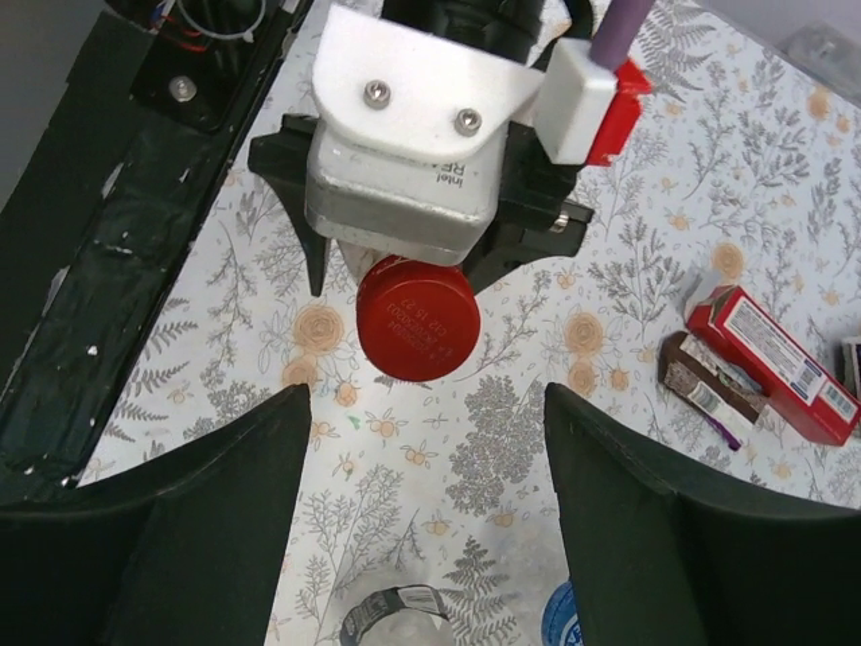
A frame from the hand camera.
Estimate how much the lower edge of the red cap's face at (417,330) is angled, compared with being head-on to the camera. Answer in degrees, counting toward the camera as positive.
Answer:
-31
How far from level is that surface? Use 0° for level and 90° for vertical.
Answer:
36 deg
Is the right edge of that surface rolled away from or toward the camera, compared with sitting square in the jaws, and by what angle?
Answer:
Away by 5 deg
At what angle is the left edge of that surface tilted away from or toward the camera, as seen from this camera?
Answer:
Toward by 4 deg
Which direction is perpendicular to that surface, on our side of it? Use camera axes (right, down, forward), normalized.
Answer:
x=0.08, y=0.50, z=-0.87
